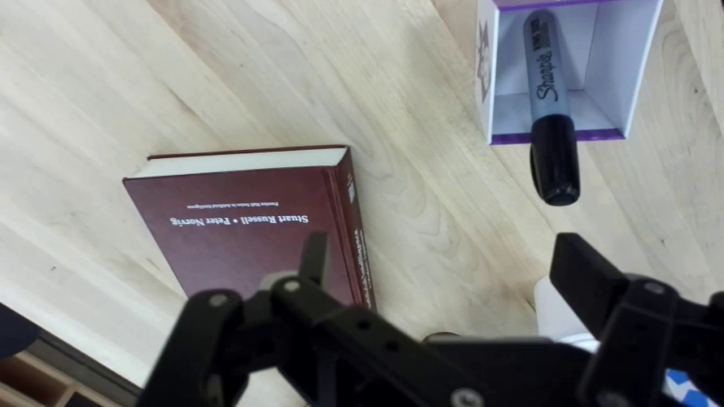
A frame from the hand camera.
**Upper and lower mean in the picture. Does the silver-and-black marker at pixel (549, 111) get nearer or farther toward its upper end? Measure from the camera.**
farther

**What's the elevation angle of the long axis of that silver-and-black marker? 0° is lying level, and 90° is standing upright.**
64°

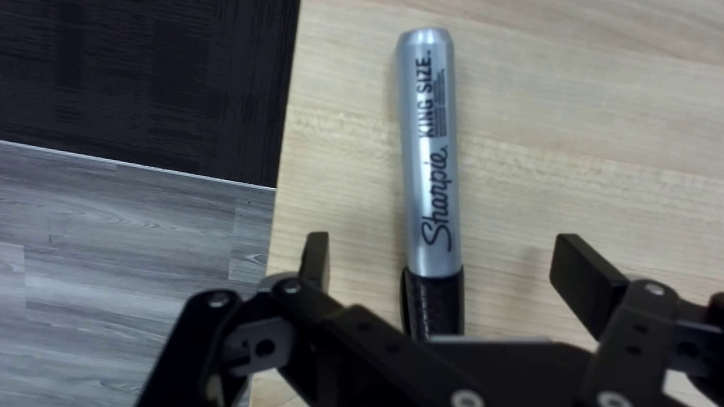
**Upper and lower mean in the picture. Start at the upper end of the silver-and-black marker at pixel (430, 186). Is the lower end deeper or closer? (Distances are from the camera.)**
deeper

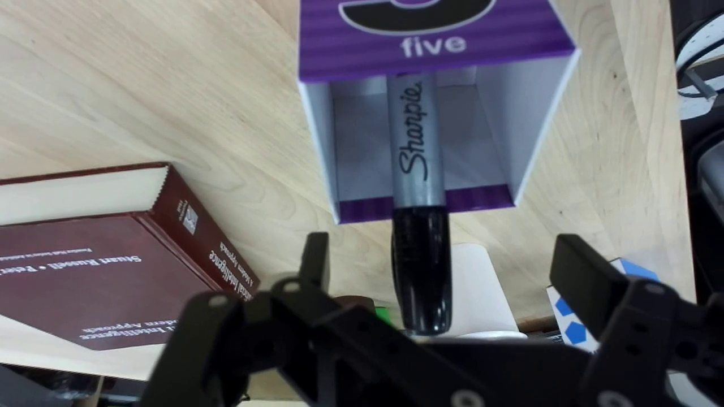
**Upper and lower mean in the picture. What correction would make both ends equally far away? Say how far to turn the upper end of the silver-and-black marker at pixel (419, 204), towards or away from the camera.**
turn it 7° towards the camera

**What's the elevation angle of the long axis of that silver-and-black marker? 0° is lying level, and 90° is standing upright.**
63°

